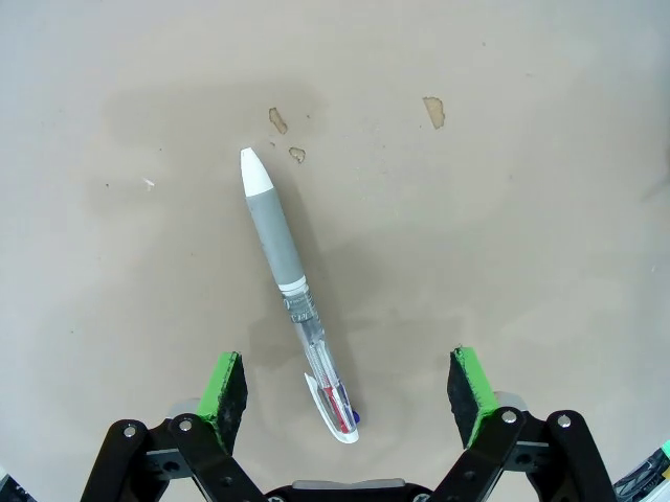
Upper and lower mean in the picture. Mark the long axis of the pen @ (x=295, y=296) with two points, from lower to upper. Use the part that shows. (x=347, y=444) and (x=249, y=147)
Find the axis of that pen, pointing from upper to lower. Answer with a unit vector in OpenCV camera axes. x=0.24, y=0.91, z=0.35
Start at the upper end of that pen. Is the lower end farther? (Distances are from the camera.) Yes.
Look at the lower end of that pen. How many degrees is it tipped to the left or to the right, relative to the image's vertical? Right by 18 degrees.
